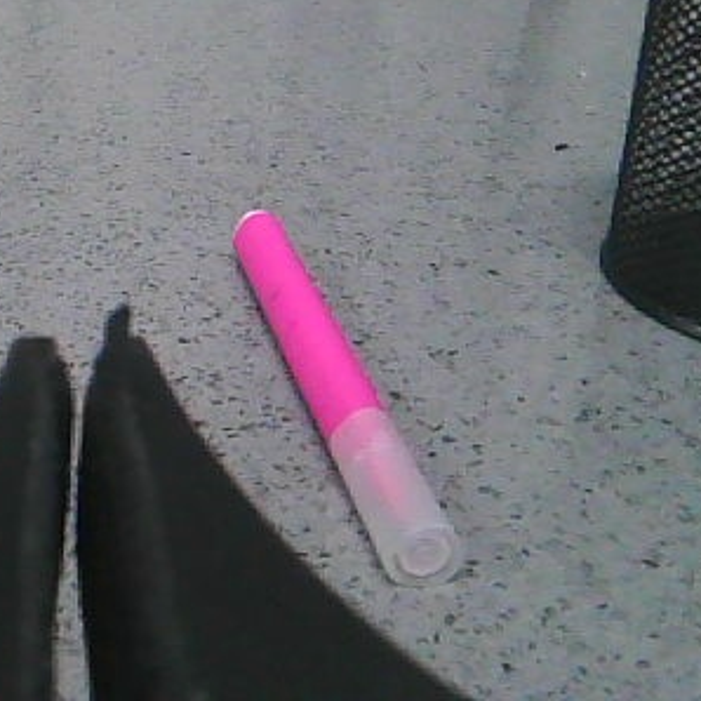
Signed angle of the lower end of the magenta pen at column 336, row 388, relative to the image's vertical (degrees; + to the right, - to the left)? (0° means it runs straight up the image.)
27

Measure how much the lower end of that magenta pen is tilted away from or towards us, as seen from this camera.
50° towards

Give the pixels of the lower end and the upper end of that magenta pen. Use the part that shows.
column 435, row 584 and column 247, row 213

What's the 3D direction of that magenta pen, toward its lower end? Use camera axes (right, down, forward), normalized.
[0.30, 0.57, -0.77]

